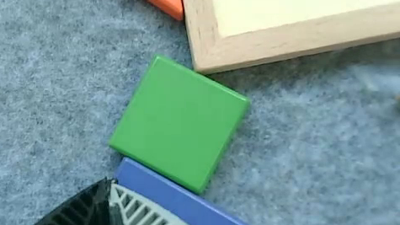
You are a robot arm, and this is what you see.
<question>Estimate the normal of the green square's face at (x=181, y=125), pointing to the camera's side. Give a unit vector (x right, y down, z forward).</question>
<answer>[0.06, -0.14, -0.99]</answer>
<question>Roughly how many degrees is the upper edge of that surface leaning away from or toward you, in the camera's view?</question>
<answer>6° away from me.</answer>
